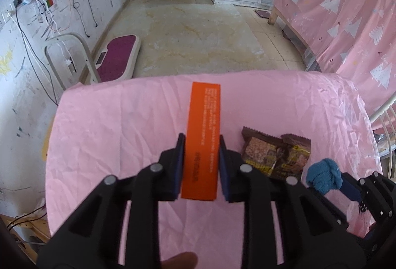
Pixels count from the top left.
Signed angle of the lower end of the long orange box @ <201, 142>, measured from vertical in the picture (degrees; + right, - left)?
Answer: -4
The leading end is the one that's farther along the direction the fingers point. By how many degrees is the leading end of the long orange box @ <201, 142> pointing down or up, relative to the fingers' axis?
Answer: Up by 47 deg.
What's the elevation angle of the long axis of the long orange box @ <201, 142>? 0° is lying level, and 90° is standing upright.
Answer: 3 deg.
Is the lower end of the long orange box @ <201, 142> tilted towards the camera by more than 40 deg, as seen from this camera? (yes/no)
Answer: No.
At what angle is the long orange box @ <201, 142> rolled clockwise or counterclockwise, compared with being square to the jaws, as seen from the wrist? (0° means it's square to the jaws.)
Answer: Clockwise by 5 deg.
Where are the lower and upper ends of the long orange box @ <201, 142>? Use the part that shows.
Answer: <197, 200> and <205, 82>
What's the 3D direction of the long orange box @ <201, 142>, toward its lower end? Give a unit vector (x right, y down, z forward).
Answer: (-0.07, 0.96, -0.27)
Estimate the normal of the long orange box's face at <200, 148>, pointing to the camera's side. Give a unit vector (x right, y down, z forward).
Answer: (0.03, -0.27, -0.96)
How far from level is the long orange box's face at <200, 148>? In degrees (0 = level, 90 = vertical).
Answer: 3 deg.
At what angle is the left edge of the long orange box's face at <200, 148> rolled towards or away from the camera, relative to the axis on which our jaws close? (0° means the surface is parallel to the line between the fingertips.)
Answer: Towards the camera by 2 deg.
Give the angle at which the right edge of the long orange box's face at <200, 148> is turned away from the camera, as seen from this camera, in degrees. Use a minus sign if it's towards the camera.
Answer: 3
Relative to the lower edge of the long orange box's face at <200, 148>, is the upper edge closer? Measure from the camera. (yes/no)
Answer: No.
